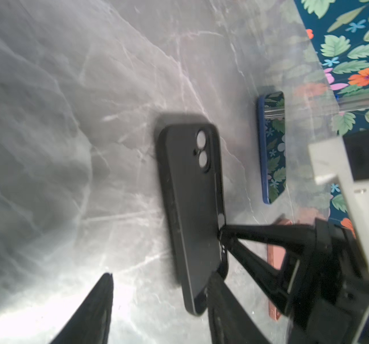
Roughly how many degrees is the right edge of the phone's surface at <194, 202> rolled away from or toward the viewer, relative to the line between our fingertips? Away from the viewer by 44 degrees
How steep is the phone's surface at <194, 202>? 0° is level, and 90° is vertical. 6 degrees
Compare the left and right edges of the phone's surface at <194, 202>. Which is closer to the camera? The left edge
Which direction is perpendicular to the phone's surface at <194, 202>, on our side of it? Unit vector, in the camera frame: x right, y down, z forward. [0.78, -0.02, -0.63]
